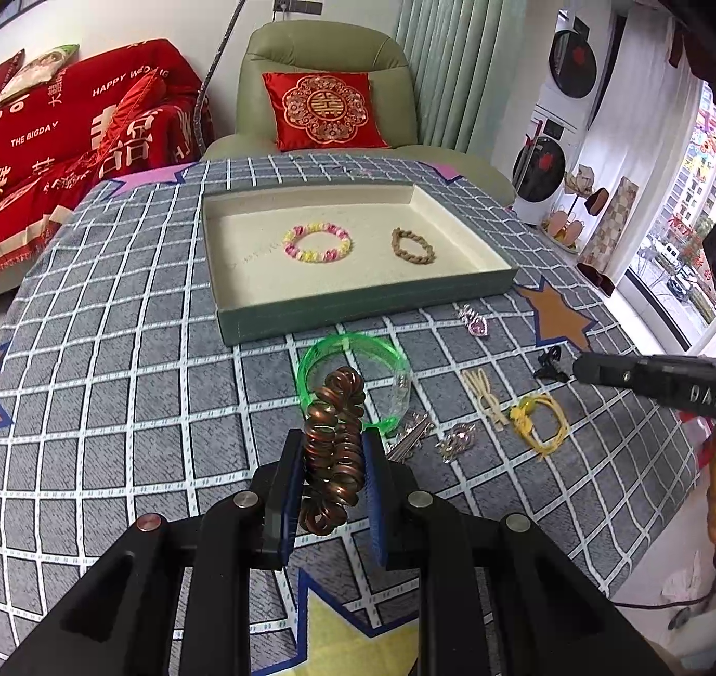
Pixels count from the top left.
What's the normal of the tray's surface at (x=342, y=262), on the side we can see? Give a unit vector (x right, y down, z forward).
[0.18, -0.67, -0.72]

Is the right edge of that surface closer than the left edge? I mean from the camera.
no

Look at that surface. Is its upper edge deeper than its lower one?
yes

